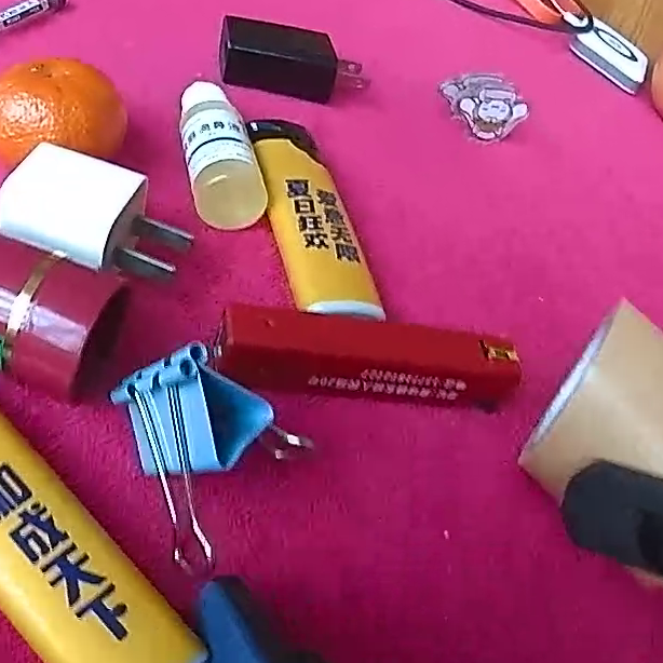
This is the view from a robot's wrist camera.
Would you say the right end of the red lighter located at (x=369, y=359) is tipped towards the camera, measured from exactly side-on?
No.
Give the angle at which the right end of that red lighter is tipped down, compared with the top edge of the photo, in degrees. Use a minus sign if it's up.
6
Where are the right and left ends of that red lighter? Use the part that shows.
(x=520, y=376) and (x=216, y=346)
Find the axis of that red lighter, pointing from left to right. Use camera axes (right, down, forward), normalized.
x=0.93, y=0.08, z=0.36
